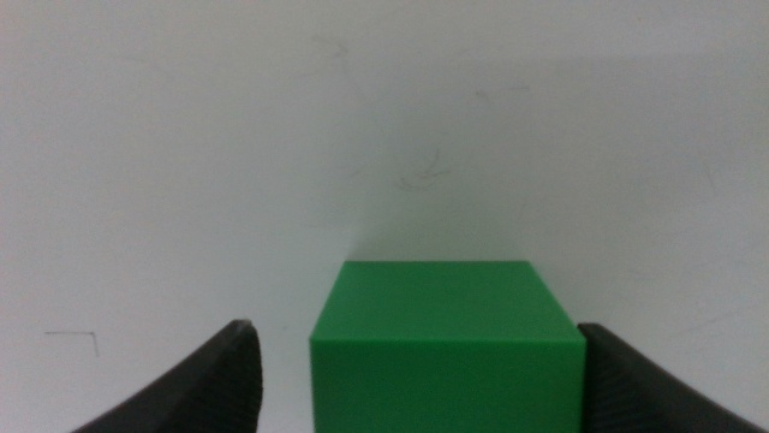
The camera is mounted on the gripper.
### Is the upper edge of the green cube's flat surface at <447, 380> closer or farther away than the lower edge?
closer

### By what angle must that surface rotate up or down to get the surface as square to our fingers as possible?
turn it down by 9 degrees

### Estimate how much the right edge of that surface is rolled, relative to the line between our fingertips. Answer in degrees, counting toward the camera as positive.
0

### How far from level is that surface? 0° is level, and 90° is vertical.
2 degrees

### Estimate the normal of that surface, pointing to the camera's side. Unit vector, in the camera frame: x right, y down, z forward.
(0.00, 0.19, -0.98)

